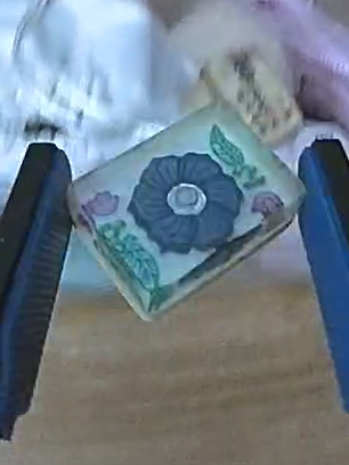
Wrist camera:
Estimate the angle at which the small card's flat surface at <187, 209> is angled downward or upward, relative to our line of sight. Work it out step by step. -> Normal (right, down, forward): x=-0.07, y=-0.24, z=-0.97
Result: upward by 16°
